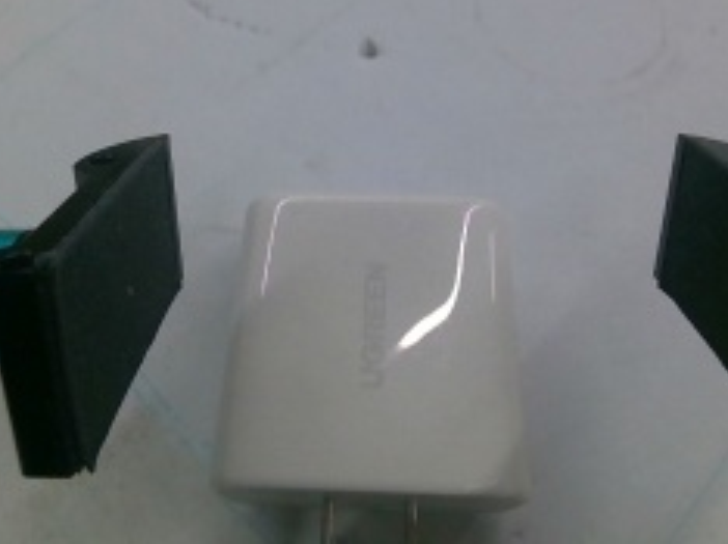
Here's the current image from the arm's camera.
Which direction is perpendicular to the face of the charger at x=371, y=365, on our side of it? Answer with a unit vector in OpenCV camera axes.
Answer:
[0.00, -0.39, -0.92]
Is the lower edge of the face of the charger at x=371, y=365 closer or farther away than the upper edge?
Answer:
Closer.
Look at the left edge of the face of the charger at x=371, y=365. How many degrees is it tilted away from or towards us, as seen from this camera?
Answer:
Towards us by 1 deg.
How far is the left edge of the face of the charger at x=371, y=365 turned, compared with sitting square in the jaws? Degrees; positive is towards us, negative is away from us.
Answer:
0
